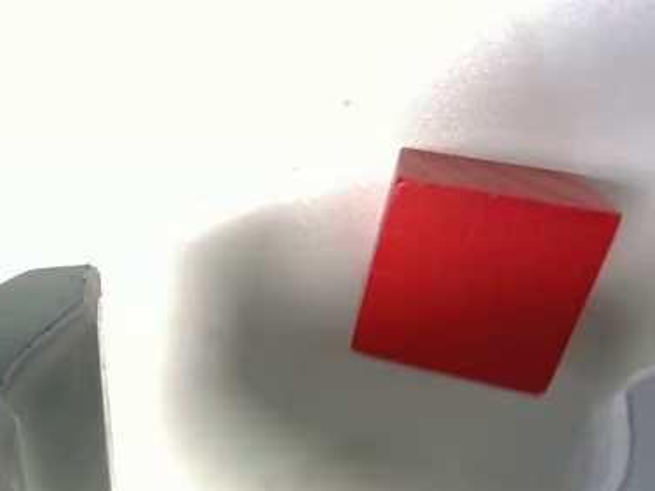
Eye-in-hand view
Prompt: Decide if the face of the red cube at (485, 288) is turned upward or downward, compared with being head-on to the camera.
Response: Downward

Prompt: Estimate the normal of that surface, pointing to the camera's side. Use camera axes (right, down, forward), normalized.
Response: (-0.09, 0.26, -0.96)

